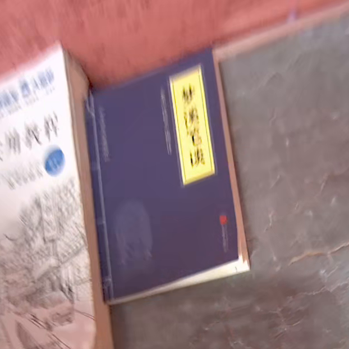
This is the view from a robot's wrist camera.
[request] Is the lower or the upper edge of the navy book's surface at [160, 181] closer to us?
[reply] the lower edge
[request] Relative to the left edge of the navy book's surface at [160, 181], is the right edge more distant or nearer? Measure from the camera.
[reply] nearer
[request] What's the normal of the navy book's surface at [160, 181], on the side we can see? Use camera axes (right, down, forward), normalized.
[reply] x=-0.49, y=-0.42, z=-0.76
